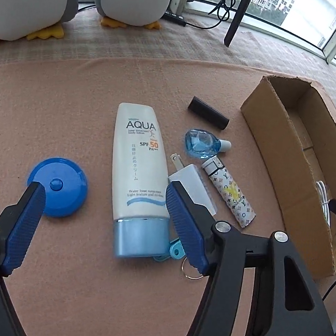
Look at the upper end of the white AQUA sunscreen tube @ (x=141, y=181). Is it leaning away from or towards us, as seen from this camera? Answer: away from us
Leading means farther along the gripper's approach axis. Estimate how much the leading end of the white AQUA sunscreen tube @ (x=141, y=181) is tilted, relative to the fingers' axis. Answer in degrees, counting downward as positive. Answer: -40
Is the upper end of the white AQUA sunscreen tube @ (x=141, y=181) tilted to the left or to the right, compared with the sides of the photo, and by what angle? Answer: 2° to the left
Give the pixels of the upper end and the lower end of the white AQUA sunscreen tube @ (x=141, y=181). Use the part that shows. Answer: (x=137, y=101) and (x=142, y=260)
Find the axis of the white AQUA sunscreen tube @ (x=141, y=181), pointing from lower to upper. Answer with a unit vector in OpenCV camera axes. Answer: x=-0.10, y=-0.91, z=0.40
